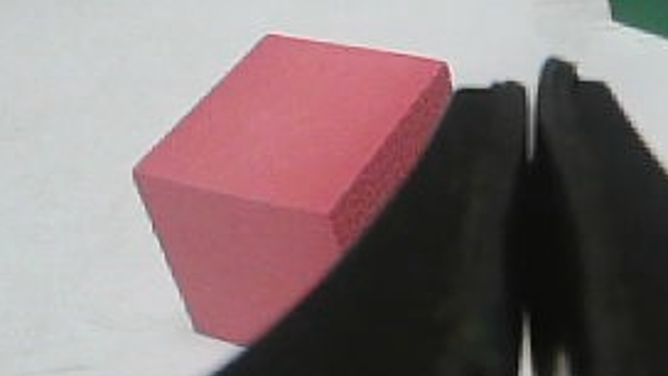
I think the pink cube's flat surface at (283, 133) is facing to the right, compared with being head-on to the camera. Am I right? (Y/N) N
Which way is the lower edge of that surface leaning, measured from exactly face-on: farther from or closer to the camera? closer
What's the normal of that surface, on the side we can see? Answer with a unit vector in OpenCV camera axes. [-0.25, -0.72, -0.65]
